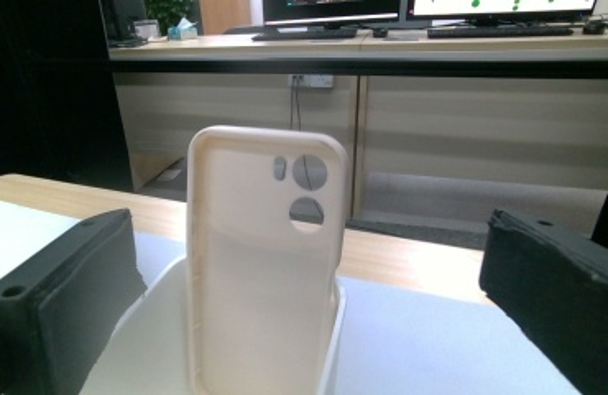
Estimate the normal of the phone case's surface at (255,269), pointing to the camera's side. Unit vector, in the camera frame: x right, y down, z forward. (-0.26, 0.19, -0.95)
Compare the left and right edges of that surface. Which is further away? The left edge
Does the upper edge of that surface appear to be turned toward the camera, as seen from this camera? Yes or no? Yes
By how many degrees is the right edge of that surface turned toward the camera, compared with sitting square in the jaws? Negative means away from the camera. 20
